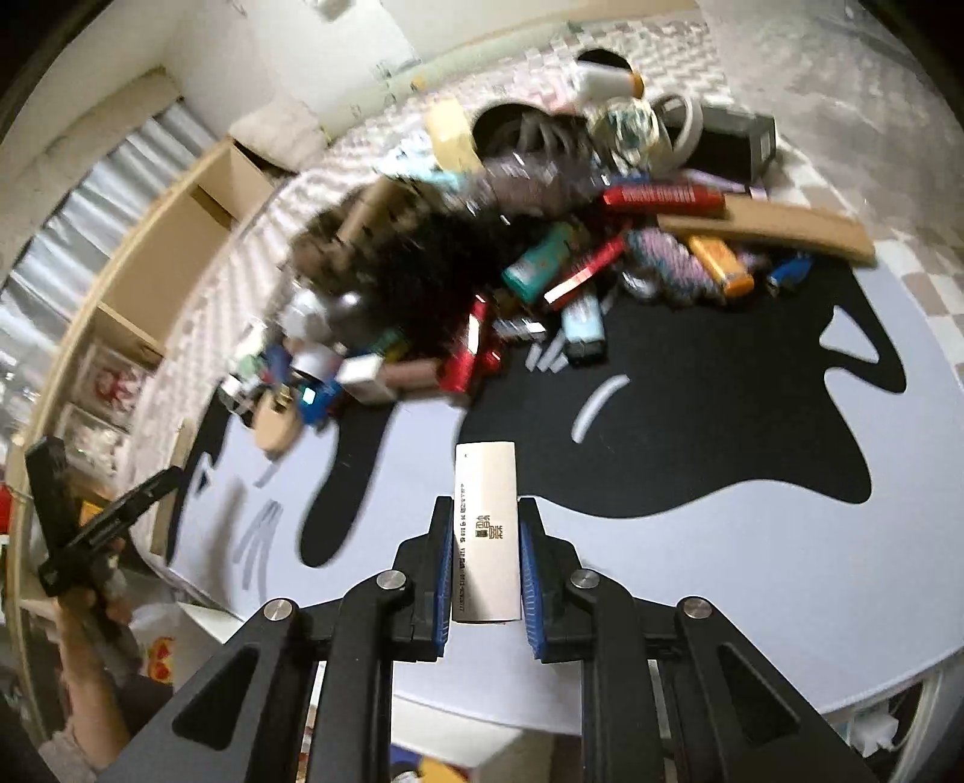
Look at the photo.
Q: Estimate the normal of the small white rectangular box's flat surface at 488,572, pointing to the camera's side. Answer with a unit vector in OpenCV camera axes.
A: x=-0.02, y=-0.47, z=-0.88
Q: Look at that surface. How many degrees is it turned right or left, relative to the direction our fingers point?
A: Left by 1°.
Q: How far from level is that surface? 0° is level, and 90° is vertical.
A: 26°.
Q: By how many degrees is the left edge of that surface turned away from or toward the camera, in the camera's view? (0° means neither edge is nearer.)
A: 0°.
